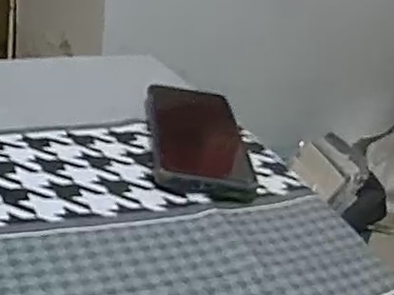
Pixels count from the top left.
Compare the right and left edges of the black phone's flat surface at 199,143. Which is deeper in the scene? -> The right edge.
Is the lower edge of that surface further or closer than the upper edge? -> Closer.
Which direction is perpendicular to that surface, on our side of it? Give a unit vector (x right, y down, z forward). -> [0.19, -0.88, -0.44]
